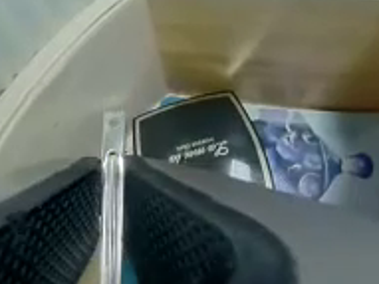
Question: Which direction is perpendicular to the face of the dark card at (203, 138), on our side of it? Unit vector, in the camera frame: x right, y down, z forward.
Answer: x=-0.07, y=-0.31, z=-0.95

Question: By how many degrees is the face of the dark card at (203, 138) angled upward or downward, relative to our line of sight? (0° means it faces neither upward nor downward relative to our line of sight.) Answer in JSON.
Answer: {"direction": "up", "degrees": 19}

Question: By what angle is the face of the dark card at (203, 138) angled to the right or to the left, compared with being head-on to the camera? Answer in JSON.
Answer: {"direction": "left", "degrees": 2}

